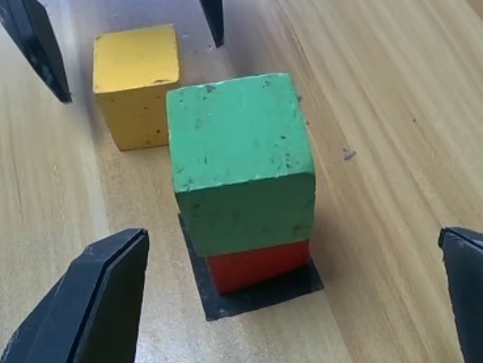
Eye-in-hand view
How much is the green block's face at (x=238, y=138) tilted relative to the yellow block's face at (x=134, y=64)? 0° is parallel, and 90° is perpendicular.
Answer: 1°.
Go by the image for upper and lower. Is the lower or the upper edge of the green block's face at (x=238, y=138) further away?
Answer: The upper edge.
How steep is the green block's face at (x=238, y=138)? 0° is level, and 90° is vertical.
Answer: 2°.
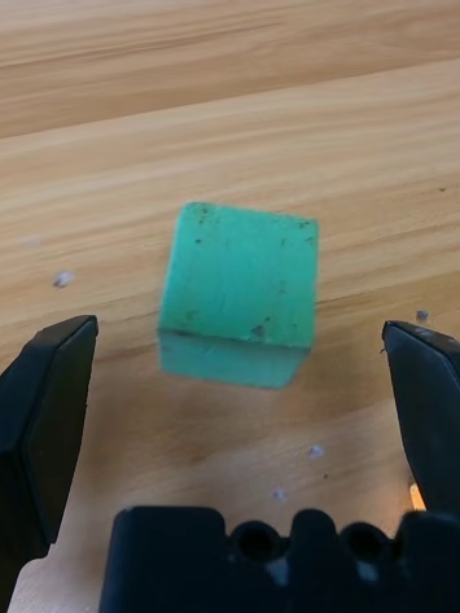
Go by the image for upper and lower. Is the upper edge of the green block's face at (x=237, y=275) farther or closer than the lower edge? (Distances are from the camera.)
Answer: Farther.
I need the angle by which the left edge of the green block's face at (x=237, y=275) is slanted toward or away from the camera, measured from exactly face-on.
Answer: 5° toward the camera.
